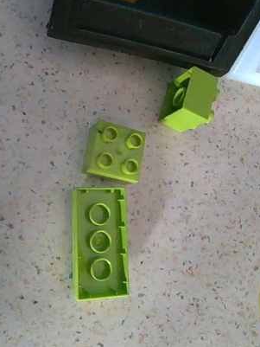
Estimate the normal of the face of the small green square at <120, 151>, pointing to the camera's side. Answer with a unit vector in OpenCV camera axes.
(0.35, -0.08, -0.93)
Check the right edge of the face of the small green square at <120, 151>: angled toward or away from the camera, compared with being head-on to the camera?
away
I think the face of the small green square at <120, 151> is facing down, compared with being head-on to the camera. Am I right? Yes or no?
no
